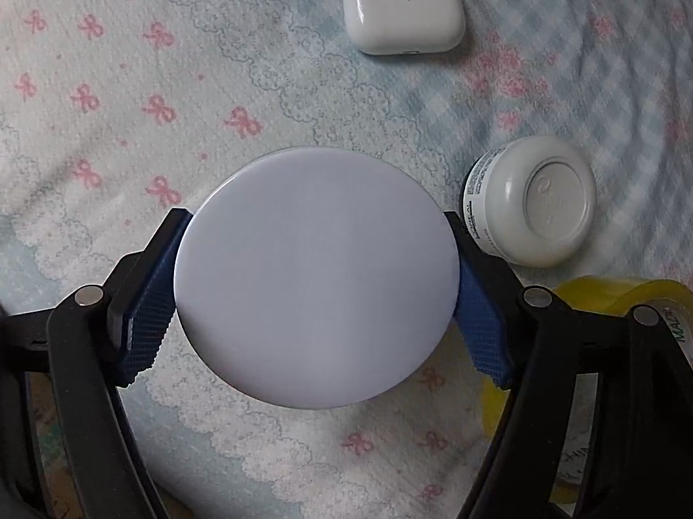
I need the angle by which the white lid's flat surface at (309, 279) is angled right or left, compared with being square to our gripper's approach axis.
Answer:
2° right
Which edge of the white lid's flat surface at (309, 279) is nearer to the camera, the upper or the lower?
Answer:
upper
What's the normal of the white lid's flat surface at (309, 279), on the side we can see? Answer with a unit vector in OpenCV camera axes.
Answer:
[0.13, 0.13, -0.98]
